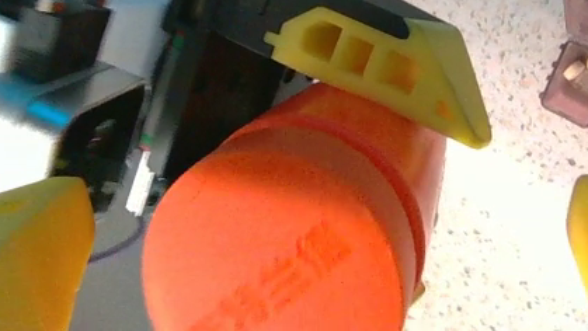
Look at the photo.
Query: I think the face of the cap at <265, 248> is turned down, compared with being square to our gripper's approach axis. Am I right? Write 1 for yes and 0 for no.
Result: 0
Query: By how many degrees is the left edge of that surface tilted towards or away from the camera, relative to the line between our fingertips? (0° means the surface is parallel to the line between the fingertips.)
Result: away from the camera by 14°
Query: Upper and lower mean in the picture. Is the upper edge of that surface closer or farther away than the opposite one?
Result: closer
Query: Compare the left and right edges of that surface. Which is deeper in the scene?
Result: the left edge
